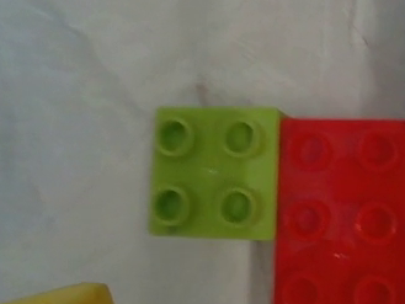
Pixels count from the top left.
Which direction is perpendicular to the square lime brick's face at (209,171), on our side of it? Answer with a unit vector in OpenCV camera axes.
x=-0.40, y=-0.06, z=-0.92
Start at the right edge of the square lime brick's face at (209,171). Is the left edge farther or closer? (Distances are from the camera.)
Farther.
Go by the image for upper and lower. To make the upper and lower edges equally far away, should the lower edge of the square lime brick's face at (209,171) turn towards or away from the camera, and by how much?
Turn it 1 deg away from the camera.
